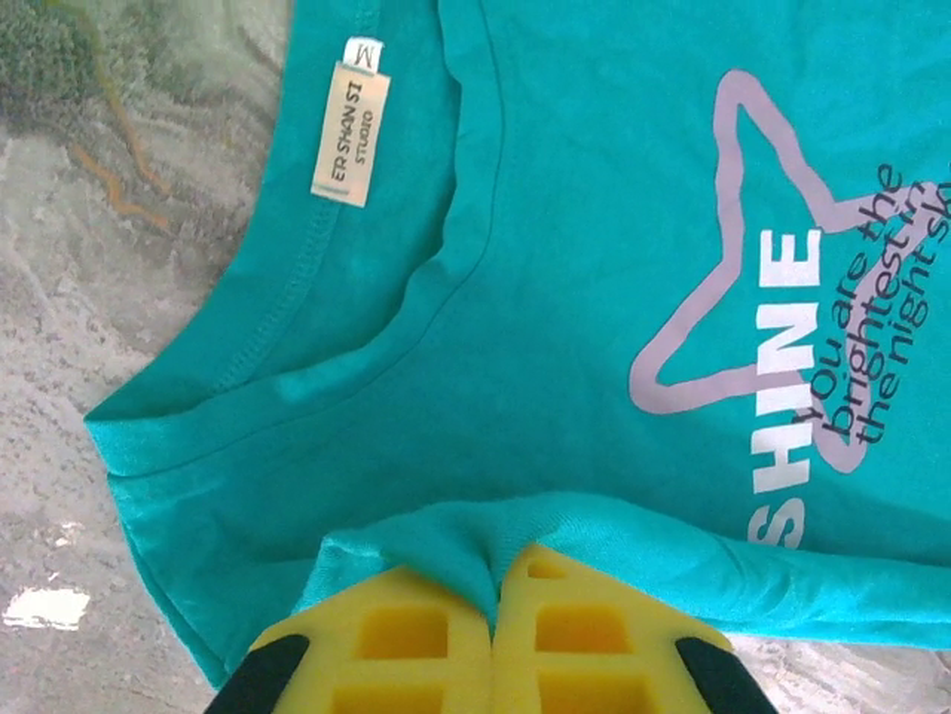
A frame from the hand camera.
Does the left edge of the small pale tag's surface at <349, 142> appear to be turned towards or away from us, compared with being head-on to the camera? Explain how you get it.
Normal (right, down, forward): (0.34, 0.09, -0.93)
Result: Towards.

